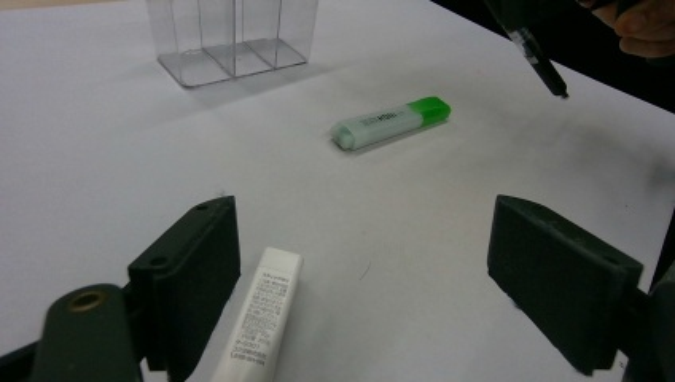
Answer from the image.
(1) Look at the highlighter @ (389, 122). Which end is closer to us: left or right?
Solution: The left end.
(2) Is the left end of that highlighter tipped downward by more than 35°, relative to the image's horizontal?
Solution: No.
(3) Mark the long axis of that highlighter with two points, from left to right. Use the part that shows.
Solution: (332, 139) and (449, 105)
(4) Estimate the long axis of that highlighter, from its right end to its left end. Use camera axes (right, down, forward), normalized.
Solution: [-0.79, 0.31, -0.53]
